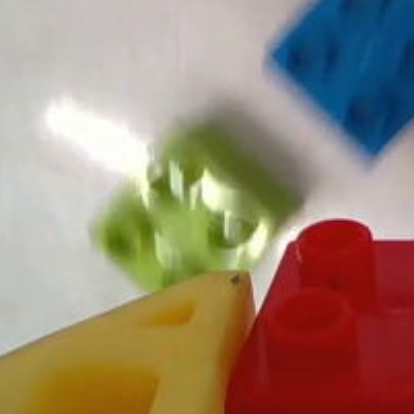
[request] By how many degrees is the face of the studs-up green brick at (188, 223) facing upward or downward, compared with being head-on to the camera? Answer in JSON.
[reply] {"direction": "down", "degrees": 12}
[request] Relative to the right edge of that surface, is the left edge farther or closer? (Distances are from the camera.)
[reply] Farther.
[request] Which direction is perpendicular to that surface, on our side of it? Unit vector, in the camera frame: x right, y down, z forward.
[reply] x=-0.46, y=0.17, z=-0.87
